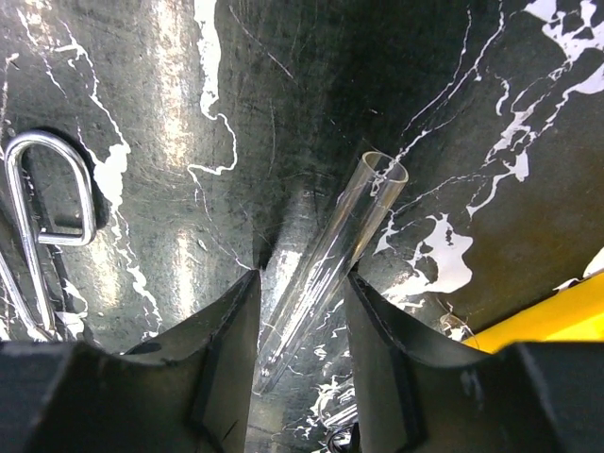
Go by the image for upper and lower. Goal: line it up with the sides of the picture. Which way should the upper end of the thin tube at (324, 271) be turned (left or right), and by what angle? turn it left by 31 degrees
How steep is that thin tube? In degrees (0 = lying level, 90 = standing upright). 1 degree
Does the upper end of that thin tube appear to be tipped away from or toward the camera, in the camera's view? toward the camera
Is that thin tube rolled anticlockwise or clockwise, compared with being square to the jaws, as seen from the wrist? clockwise
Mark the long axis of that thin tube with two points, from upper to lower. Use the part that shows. (392, 158) and (253, 389)
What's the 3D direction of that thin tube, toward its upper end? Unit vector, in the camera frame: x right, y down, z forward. x=0.33, y=-0.70, z=-0.63
